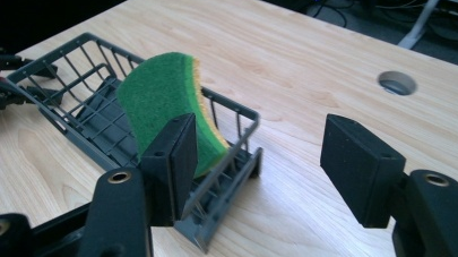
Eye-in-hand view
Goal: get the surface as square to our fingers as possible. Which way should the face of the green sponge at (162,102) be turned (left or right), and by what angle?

turn it right by 25 degrees

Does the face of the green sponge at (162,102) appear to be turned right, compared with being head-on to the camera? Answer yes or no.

no

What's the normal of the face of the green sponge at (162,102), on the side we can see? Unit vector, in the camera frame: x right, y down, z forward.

x=-0.44, y=0.01, z=-0.90

